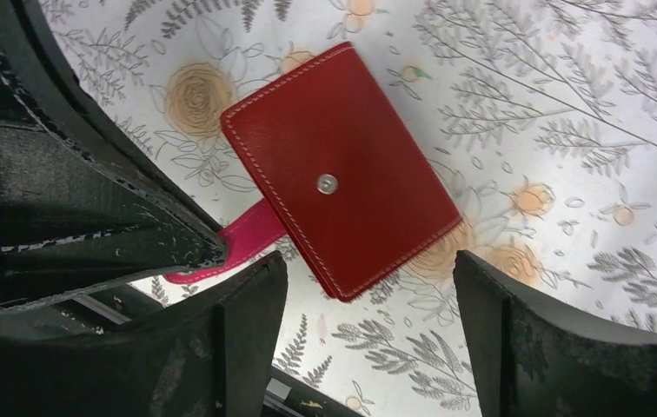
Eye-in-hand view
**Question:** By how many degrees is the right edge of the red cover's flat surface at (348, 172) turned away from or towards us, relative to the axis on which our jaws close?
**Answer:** Away by 11°

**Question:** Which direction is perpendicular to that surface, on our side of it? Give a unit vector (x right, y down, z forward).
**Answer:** x=0.07, y=-0.03, z=-1.00

